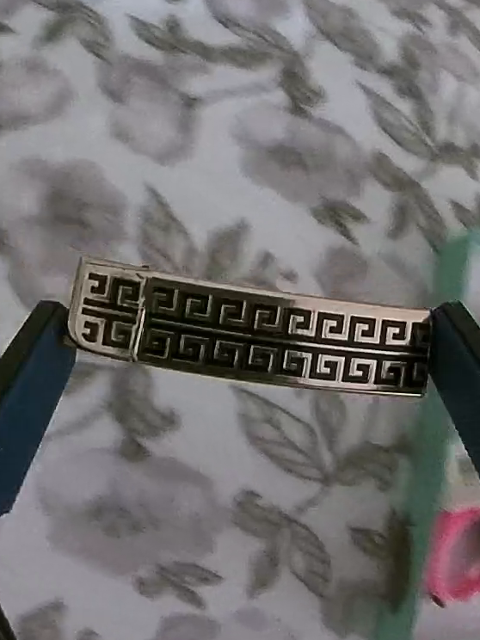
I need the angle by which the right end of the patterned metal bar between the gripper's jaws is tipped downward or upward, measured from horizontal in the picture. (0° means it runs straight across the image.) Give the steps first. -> Ends: right (x=430, y=357); left (x=70, y=304)
Result: 9 degrees downward
